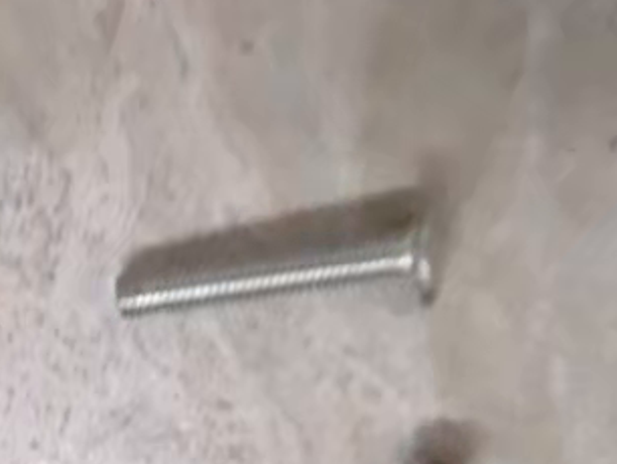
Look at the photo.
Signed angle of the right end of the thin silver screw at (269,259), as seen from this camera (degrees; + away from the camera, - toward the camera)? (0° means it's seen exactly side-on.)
4
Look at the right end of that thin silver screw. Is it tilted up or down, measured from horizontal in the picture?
Up.
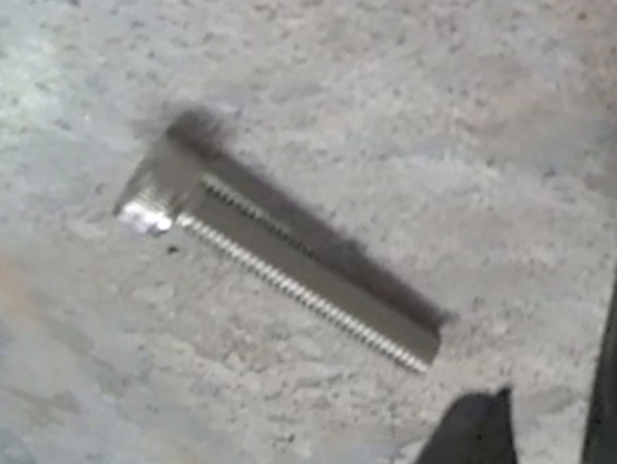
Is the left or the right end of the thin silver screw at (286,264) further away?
Right.
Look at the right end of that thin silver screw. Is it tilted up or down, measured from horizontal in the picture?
Down.
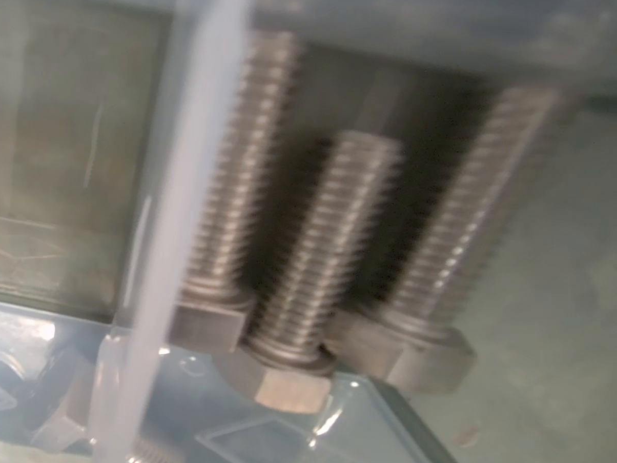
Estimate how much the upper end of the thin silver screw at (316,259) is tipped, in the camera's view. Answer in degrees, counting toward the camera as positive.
5
